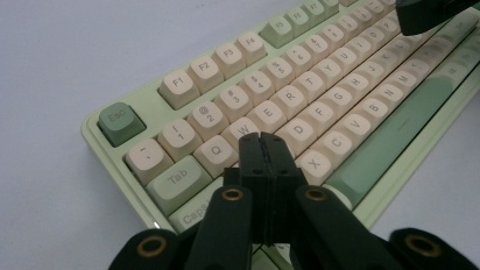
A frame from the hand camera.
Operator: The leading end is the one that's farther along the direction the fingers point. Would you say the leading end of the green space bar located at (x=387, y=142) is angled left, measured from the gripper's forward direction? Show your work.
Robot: Ends: upper (x=444, y=78); lower (x=340, y=195)
Axis, lower to upper (right, down, forward): x=0.73, y=-0.55, z=0.40
Fingers: x=-0.03, y=-0.28, z=0.96
Result: Nope.
